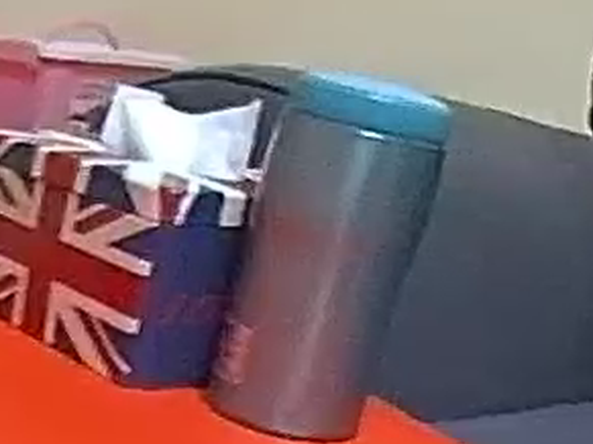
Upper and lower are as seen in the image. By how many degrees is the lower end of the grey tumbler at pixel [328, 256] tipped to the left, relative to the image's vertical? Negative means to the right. 15
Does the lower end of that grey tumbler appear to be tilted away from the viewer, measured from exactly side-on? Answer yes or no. yes
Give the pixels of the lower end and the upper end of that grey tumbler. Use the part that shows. [282, 435] and [377, 80]
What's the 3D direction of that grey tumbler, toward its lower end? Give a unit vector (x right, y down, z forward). (-0.22, 0.97, 0.13)
